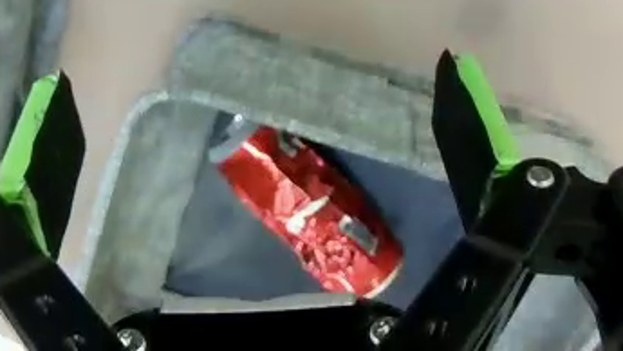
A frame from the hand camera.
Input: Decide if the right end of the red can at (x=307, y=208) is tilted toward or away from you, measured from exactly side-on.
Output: Away
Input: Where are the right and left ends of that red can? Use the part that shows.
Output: (x=388, y=285) and (x=228, y=128)
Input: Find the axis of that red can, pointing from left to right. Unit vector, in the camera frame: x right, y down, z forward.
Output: (0.67, 0.68, 0.29)
